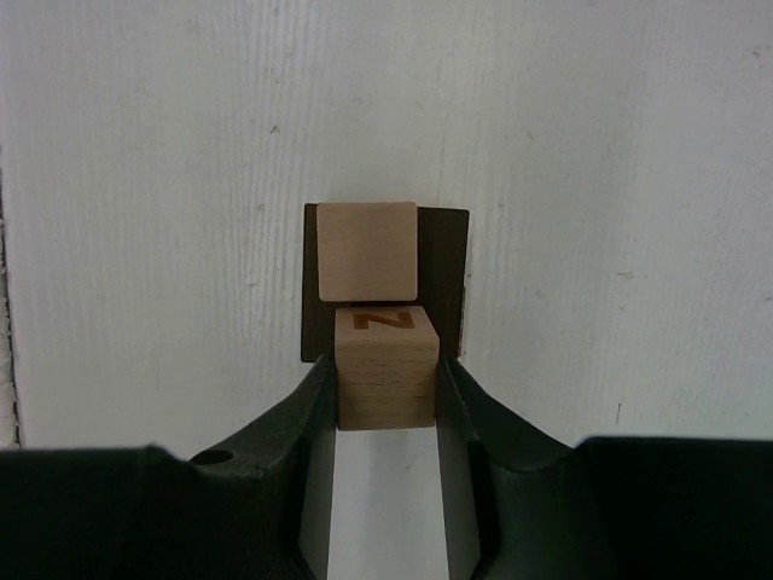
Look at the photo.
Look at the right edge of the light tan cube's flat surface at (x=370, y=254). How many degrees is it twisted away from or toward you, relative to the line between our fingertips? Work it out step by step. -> Normal (right, down, forward): (0.01, 0.13, -0.99)
Line between the fingertips: (1.00, 0.00, -0.02)
Result: away from me by 2°
